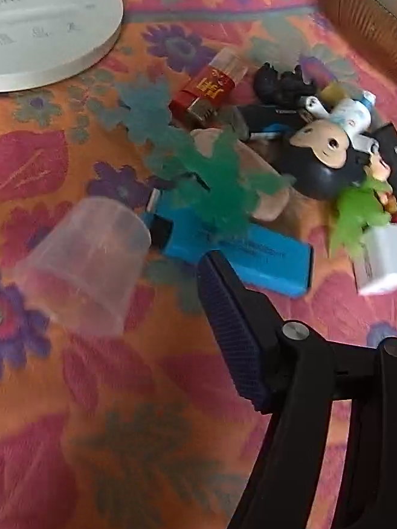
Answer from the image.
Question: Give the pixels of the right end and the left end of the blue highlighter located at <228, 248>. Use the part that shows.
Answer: <314, 274> and <141, 219>

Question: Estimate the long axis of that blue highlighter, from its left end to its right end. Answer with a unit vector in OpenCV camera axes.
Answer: (0.92, 0.30, 0.27)

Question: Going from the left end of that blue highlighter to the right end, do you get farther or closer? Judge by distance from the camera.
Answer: Farther

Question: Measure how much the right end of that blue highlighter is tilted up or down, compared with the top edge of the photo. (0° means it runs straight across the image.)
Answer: Down by 18 deg

